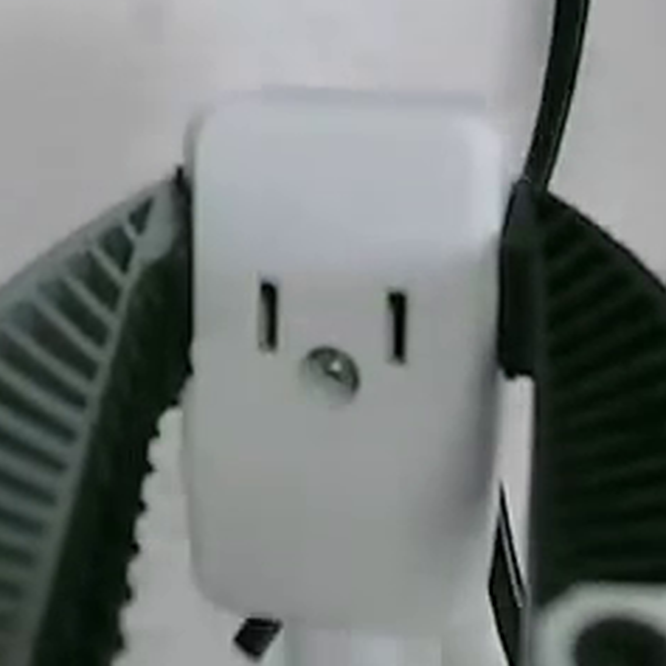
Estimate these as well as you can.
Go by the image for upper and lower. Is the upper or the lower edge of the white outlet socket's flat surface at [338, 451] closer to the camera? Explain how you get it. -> Normal (right, down, forward): x=-0.12, y=0.47, z=-0.88
Result: Upper.
